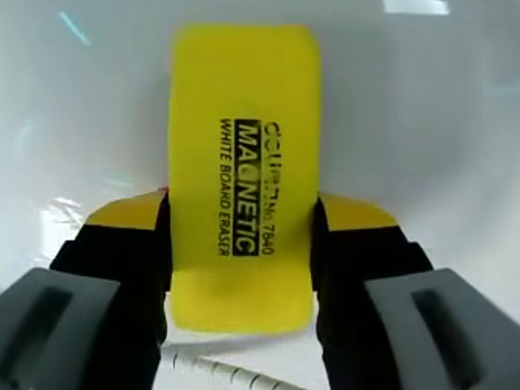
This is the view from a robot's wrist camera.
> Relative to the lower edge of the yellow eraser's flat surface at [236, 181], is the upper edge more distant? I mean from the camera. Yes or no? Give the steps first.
Normal (right, down, forward): x=0.09, y=0.23, z=-0.97
Result: No.
